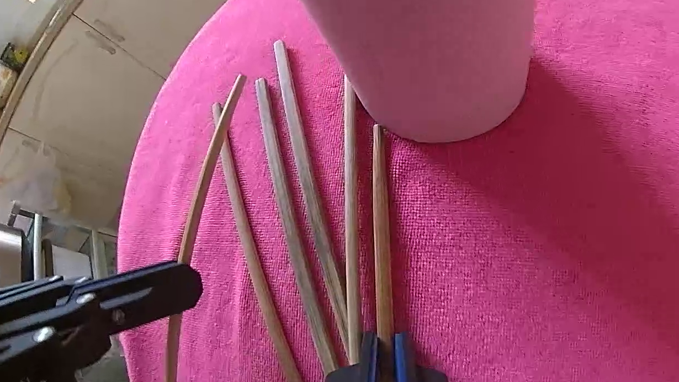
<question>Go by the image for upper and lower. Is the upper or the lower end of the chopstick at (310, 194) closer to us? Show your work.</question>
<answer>Ends: upper (278, 40); lower (351, 348)
Axis, lower to upper (right, down, forward): x=-0.25, y=-0.88, z=0.42
Result: lower</answer>
